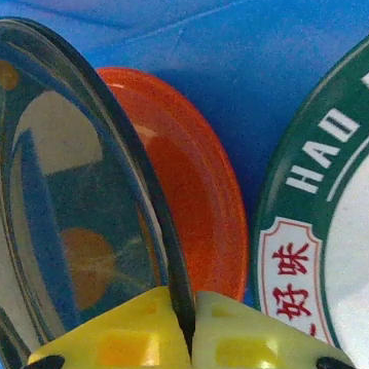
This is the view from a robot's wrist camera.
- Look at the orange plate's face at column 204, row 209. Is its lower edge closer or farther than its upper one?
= Farther.
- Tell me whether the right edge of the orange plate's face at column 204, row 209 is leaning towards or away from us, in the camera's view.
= Towards us.
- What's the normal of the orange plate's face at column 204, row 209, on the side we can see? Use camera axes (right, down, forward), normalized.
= (-0.64, 0.13, -0.75)
